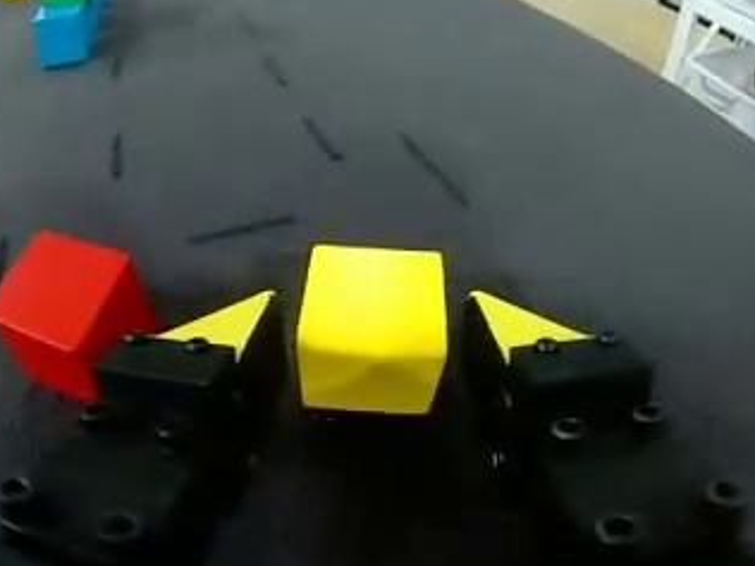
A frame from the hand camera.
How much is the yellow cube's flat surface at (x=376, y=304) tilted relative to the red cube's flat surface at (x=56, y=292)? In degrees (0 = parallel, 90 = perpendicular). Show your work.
Normal (right, down, forward): x=0.08, y=-0.61, z=-0.79
Other normal: x=0.07, y=-0.64, z=-0.76
Result: 3 degrees.

